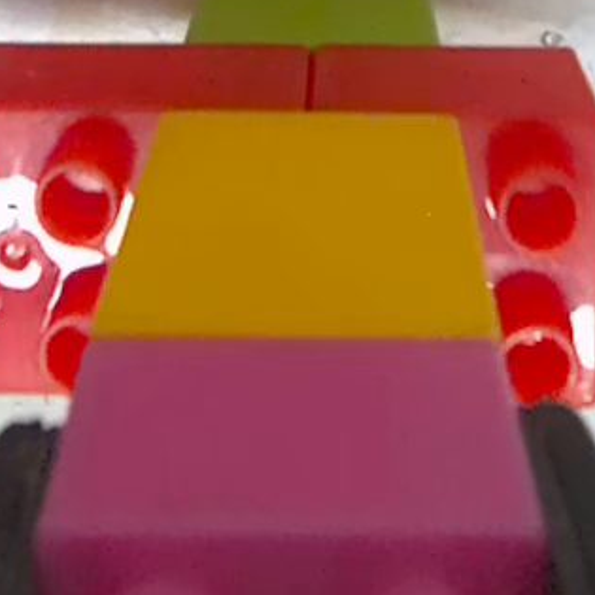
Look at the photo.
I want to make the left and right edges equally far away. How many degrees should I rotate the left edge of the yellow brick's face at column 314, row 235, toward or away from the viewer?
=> Turn it toward the viewer by 2 deg.
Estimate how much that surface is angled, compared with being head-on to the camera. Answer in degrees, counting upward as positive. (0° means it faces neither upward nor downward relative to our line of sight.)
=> 61
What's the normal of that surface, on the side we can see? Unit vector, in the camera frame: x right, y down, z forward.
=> x=-0.02, y=-0.86, z=-0.52
